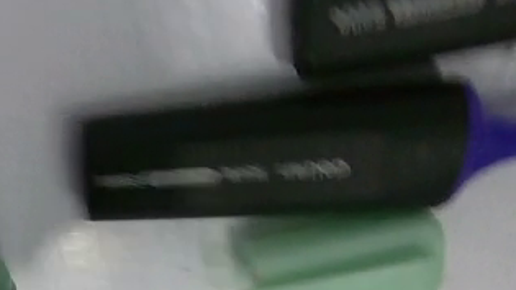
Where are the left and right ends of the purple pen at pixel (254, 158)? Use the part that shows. (77, 168) and (471, 146)
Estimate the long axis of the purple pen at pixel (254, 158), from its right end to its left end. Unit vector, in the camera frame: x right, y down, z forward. [-0.98, 0.03, -0.18]
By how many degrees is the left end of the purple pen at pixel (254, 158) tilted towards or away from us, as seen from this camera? 11° towards
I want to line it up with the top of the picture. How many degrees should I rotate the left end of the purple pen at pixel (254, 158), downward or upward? turn it 3° up
